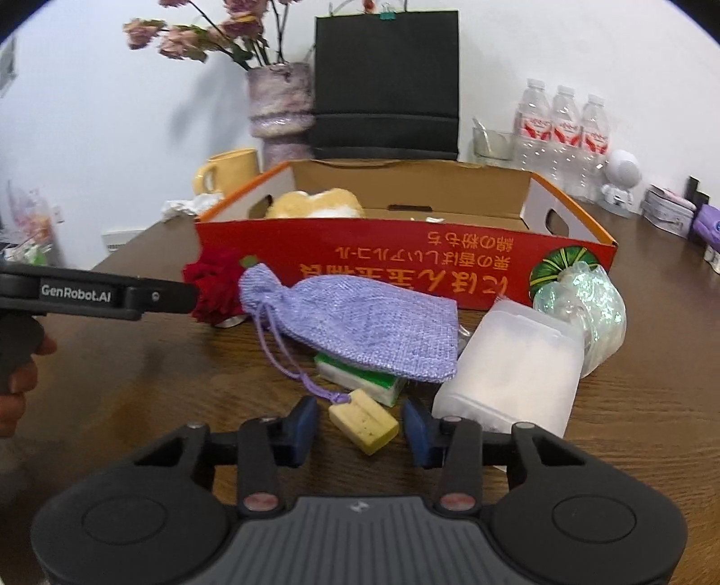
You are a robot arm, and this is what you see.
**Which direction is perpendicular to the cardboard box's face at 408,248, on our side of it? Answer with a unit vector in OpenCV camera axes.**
(-0.17, 0.59, -0.79)

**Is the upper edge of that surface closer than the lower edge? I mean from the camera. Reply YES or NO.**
YES

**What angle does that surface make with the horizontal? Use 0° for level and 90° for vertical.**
86 deg.

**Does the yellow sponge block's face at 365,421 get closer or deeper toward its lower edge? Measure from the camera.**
Closer.

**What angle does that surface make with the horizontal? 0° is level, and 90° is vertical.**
8 deg.

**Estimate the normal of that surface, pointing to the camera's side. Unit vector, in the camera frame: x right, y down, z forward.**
(-0.09, -0.76, -0.65)

